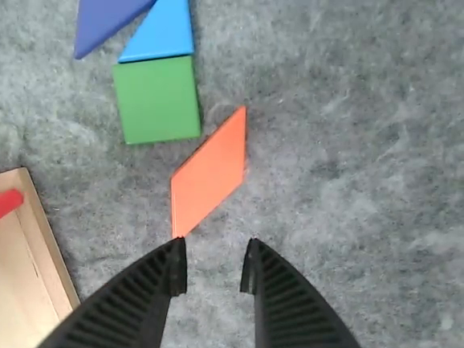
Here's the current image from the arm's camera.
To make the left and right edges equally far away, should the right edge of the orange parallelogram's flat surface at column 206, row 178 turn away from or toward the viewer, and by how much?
turn it toward the viewer by 1°

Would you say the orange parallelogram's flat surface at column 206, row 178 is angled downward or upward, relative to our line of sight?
down

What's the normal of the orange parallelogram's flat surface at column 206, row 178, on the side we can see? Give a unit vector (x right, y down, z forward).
x=0.09, y=0.25, z=-0.96

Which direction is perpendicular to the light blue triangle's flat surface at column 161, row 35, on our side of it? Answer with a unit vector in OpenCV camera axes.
x=0.00, y=0.20, z=-0.98

